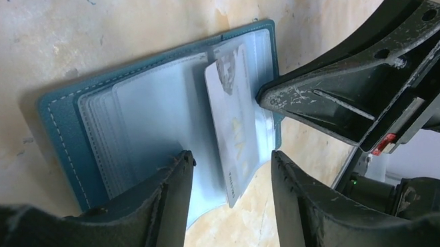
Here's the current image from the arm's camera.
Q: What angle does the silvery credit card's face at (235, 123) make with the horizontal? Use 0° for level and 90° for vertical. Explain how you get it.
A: Normal (right, down, forward): x=0.84, y=0.08, z=-0.54
Up: x=0.76, y=0.20, z=-0.62
Result: 9°.
